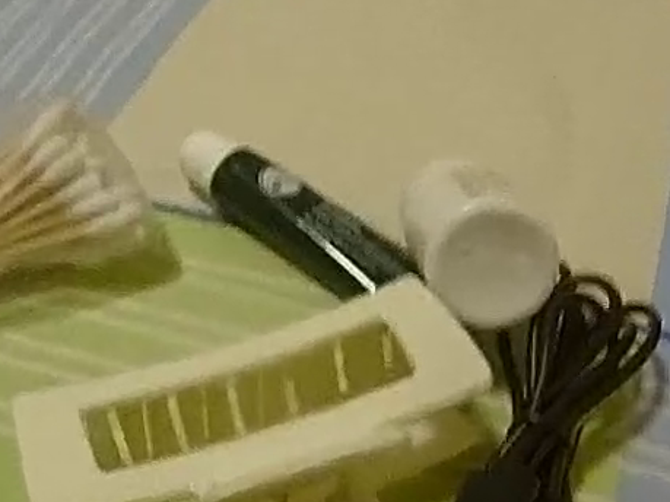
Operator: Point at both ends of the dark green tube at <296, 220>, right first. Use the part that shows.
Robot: <408, 293> and <182, 149>
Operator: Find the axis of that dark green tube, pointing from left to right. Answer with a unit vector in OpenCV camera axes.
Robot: x=0.77, y=0.50, z=-0.39
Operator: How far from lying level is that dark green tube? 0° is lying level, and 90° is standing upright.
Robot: 3°
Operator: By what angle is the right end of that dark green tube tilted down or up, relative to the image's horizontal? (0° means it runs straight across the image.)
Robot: 33° down
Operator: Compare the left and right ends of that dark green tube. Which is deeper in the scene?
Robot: left
